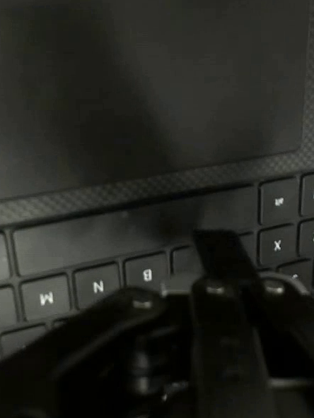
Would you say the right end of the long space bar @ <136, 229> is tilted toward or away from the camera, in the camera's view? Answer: away
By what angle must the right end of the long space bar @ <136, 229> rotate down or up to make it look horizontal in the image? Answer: turn it 13 deg down
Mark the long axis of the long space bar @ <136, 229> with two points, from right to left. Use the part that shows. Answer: <258, 201> and <16, 256>
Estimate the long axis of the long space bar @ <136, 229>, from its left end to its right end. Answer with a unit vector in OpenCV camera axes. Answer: (0.92, -0.20, 0.35)
